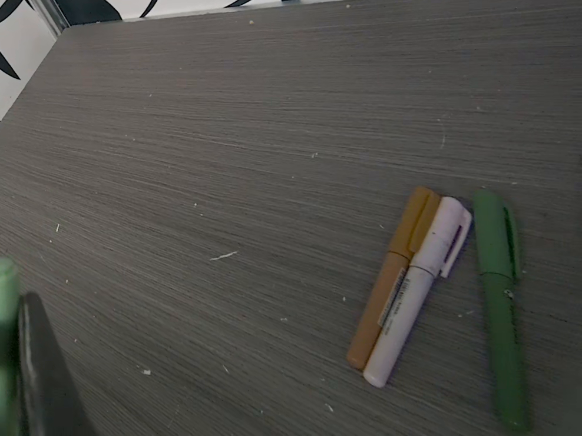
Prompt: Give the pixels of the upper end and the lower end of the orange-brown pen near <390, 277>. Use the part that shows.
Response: <429, 189> and <351, 365>

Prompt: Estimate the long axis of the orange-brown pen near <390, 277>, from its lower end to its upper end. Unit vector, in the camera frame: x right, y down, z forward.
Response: [0.43, -0.82, 0.37]

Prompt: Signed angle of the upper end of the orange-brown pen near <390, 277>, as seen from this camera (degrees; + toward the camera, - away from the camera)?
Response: -22

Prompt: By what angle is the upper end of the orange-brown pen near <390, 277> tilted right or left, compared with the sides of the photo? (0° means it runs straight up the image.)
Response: 24° right

